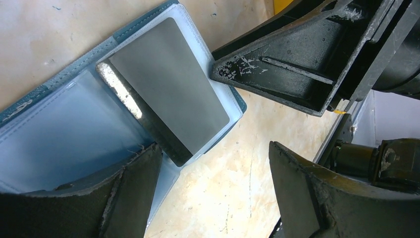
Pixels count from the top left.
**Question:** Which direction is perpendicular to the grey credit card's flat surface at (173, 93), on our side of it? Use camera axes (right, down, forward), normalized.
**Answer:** [0.56, 0.22, -0.80]

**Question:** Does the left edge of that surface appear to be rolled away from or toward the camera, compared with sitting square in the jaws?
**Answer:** toward

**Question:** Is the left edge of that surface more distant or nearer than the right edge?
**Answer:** nearer

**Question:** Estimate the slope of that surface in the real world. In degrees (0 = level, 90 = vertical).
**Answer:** 9 degrees

